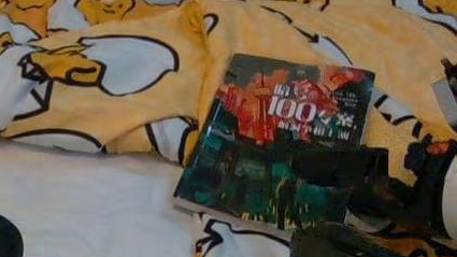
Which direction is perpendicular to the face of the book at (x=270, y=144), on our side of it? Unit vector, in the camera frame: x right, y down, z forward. [0.05, -0.64, -0.76]
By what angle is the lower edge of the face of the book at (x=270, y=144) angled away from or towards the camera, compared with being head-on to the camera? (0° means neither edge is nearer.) 38° towards.
